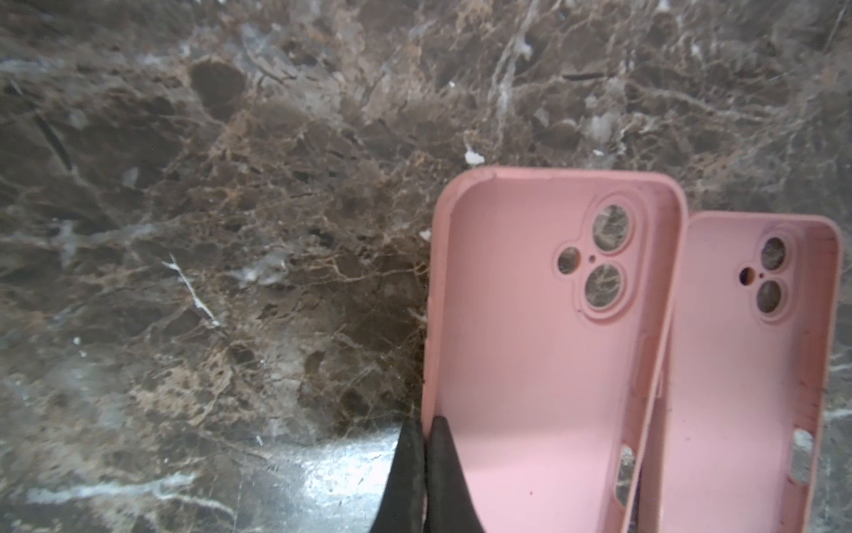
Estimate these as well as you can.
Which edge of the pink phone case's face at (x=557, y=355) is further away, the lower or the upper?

lower

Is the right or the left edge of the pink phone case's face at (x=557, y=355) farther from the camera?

right

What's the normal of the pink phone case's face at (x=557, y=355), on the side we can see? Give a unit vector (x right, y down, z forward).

(0.16, 0.09, -0.98)

